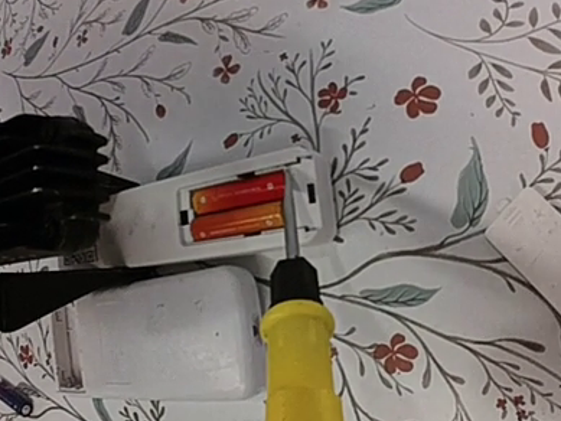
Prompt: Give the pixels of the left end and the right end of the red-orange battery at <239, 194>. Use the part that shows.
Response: <191, 203> and <286, 184>

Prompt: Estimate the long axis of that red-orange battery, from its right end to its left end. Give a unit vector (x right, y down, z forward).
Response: x=-0.88, y=0.15, z=0.44

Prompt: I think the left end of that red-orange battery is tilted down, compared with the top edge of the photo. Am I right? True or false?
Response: True

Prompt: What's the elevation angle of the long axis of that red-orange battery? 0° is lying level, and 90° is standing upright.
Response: 1 deg

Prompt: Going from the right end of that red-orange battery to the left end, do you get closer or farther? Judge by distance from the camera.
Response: Farther

